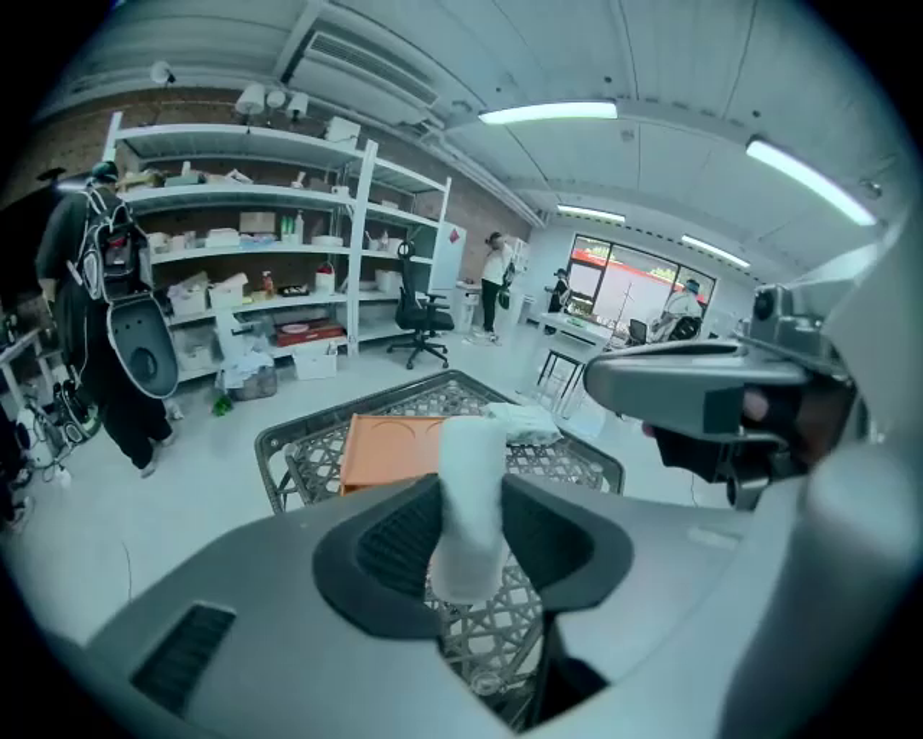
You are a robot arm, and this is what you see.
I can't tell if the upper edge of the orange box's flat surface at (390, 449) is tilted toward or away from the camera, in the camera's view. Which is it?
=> away
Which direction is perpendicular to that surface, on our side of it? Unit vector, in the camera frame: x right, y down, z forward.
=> (0.23, -0.85, -0.48)
